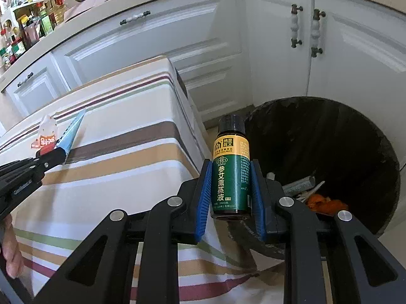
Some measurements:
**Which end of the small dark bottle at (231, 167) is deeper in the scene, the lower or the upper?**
Upper.

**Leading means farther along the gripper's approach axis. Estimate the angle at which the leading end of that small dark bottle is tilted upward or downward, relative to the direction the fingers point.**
36° up.

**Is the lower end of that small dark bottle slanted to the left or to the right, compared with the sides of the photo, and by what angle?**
1° left.

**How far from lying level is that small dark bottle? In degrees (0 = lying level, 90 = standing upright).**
8°.

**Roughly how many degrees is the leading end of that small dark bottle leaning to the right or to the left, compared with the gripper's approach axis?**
1° right.

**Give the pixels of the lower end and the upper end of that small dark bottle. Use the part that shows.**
(231, 220) and (232, 114)

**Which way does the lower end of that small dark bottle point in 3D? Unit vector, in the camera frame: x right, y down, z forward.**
[-0.09, 0.87, -0.48]

